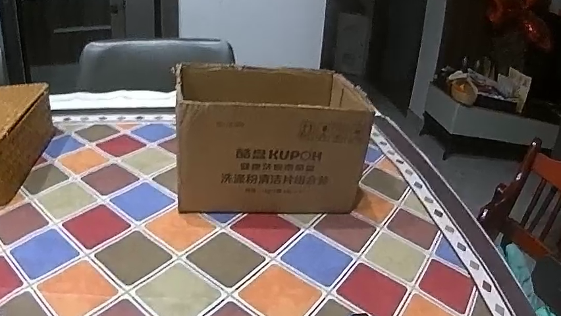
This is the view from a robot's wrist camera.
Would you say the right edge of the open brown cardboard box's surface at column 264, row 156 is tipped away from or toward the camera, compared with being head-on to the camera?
away from the camera

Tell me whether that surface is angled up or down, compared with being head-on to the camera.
down

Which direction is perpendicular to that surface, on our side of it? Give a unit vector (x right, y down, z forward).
x=0.18, y=0.51, z=-0.84

